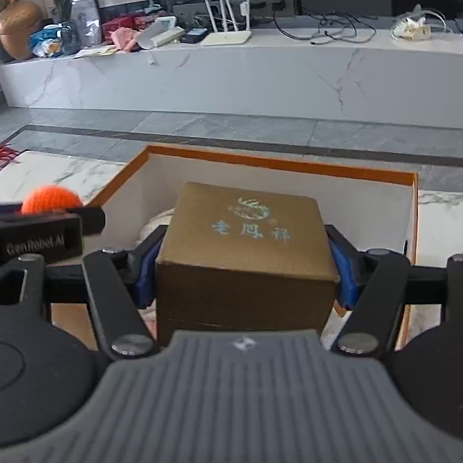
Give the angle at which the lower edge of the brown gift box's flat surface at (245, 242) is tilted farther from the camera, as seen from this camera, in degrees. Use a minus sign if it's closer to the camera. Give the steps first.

Normal (right, down, forward): (0.09, -0.75, -0.65)
Result: -48

